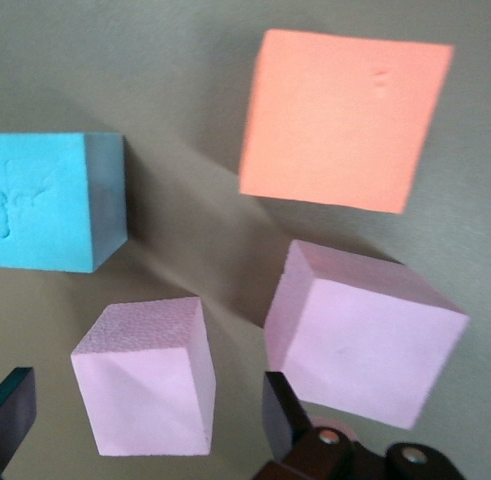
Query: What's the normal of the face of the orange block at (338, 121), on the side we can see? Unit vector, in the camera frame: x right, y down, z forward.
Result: [0.01, 0.26, -0.97]
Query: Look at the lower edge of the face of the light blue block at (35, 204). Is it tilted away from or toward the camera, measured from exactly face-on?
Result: Away.
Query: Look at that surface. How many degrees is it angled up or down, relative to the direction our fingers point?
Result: 11° down.
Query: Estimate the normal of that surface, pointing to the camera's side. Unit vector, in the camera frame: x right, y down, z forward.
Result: [0.02, 0.27, -0.96]
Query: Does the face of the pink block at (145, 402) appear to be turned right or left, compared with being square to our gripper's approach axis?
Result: Left.
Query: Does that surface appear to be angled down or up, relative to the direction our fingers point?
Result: Down.
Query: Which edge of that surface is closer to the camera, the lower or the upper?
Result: Upper.
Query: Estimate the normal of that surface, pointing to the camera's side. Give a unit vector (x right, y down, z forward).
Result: [0.03, 0.26, -0.97]
